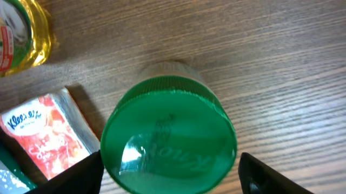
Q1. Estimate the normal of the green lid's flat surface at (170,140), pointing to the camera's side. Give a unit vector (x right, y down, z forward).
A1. x=0.02, y=0.25, z=-0.97

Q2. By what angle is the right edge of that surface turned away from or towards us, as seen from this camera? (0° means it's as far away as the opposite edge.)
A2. 0°

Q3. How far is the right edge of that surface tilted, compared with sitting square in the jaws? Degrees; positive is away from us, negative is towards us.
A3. 1

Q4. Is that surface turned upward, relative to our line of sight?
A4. No

